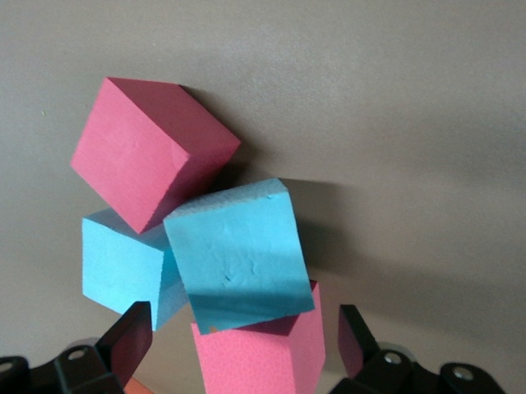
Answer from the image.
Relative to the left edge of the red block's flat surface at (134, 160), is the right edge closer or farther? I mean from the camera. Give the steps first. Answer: Normal (right, down, forward): [-0.37, 0.25, -0.90]
Result: closer
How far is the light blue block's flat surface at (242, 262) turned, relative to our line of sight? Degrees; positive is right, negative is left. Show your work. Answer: Normal (right, down, forward): [-0.01, 0.16, -0.99]
Result: -4
